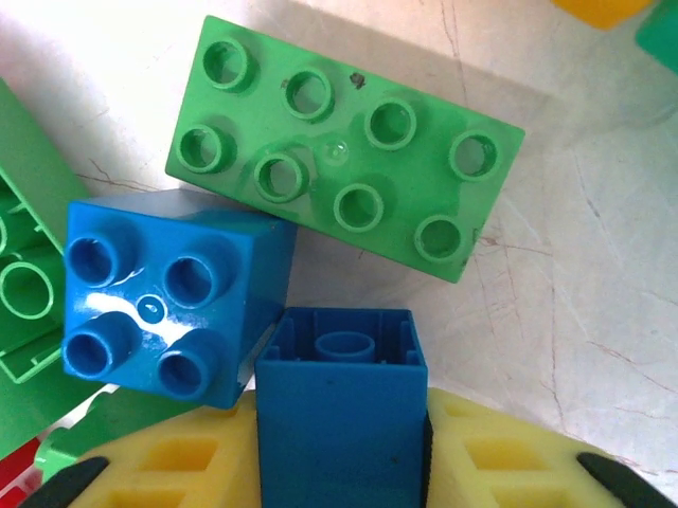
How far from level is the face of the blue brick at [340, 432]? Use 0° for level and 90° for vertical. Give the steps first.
Normal (right, down, forward): [-0.05, 0.15, -0.99]
Up: [-0.10, 0.20, -0.97]
Result: 4 degrees
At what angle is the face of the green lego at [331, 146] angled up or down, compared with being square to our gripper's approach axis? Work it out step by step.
Normal (right, down, forward): [-0.09, 0.21, -0.97]
Fingers: [-0.01, -0.44, 0.90]
Result: up by 14 degrees
